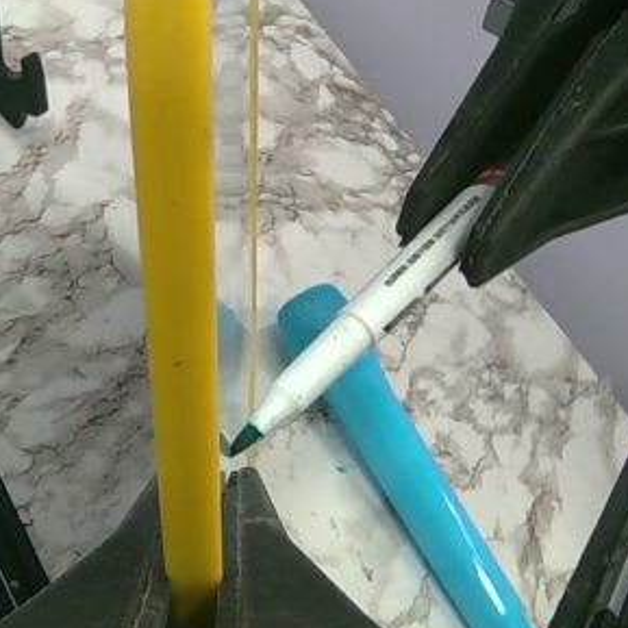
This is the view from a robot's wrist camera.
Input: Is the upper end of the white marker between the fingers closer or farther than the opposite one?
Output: Farther.
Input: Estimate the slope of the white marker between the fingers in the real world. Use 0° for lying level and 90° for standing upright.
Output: 35°.
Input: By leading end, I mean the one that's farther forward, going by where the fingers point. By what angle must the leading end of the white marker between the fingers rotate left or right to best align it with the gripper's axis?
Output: Turn it 45° left.
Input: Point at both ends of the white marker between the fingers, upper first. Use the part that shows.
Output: (499, 184) and (231, 455)
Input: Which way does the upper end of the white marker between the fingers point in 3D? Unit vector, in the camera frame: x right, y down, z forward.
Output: (0.66, -0.65, 0.37)
